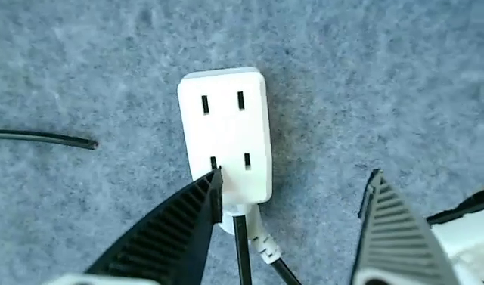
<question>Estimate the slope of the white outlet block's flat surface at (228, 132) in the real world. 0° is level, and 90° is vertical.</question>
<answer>6 degrees</answer>
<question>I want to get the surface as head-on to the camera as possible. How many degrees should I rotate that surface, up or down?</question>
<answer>turn it 23 degrees up</answer>
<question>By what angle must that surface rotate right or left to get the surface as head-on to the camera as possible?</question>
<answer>turn it 4 degrees right</answer>
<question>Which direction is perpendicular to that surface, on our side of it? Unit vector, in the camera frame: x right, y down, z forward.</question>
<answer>x=-0.02, y=0.42, z=-0.91</answer>
